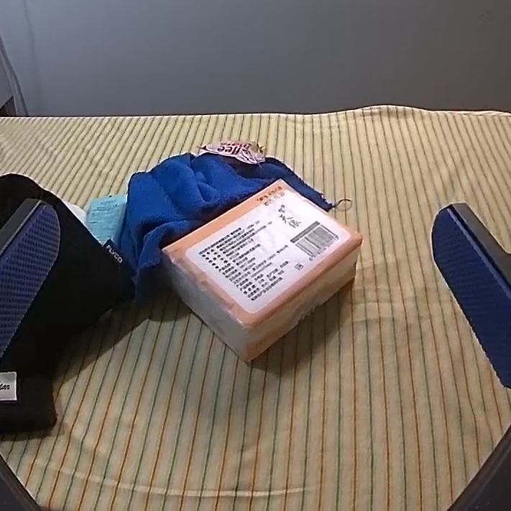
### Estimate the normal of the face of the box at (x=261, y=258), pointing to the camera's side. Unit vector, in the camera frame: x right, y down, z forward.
(0.05, -0.63, -0.78)

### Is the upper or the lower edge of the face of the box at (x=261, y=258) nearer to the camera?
the lower edge

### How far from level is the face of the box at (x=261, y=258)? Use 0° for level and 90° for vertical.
6°

